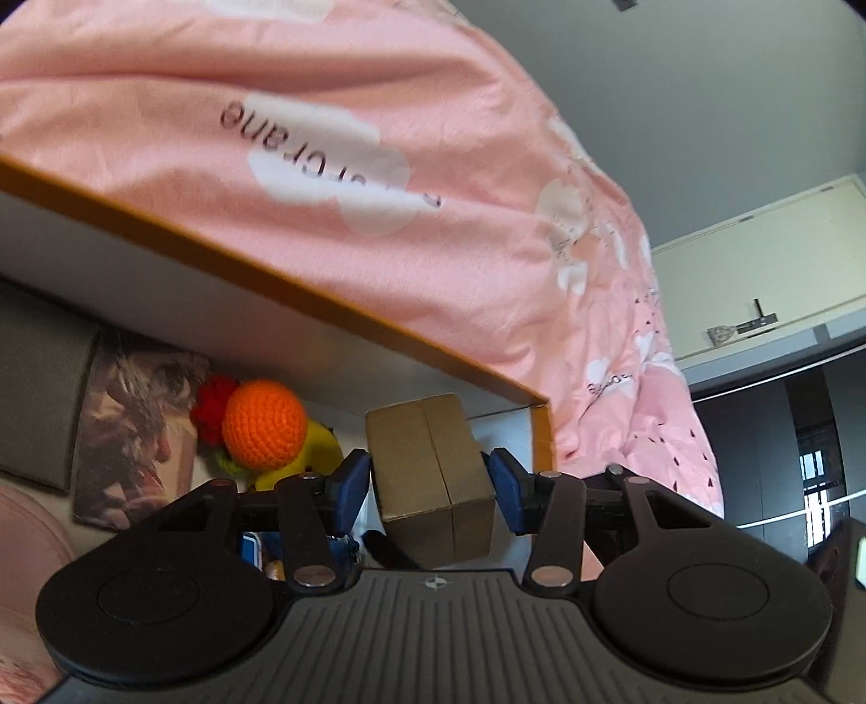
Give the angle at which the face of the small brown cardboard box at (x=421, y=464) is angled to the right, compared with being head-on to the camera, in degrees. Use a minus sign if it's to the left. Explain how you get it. Normal (right, down, forward): (-0.09, -0.70, -0.71)
Result: -7
